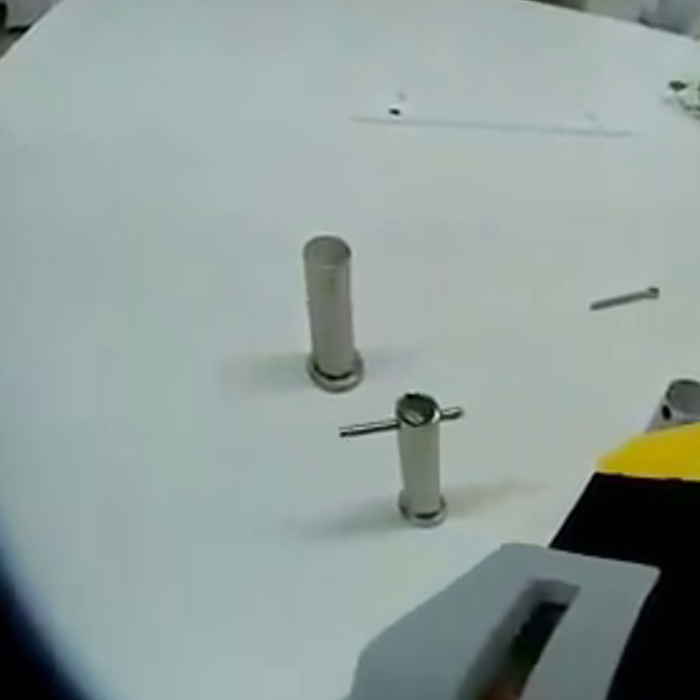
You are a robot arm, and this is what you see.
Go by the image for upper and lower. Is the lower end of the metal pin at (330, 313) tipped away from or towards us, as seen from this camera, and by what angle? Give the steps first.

Ends: lower (339, 390); upper (326, 236)
Axis, upper to lower (right, down, forward): x=0.03, y=0.69, z=0.72
Result: away from us by 43°

